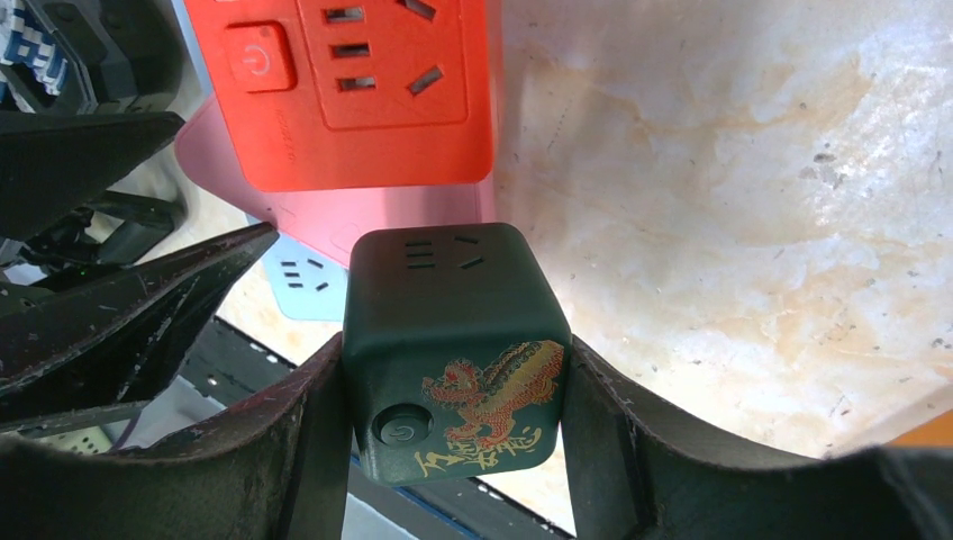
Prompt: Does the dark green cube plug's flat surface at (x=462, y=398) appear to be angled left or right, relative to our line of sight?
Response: Right

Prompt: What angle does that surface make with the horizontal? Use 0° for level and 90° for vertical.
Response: 36°

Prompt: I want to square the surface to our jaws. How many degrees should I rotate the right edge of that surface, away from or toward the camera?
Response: Turn it toward the camera by 9°

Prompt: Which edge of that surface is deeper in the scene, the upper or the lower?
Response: The lower edge

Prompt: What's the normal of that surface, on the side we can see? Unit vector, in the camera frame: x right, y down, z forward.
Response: (0.16, 0.47, -0.87)

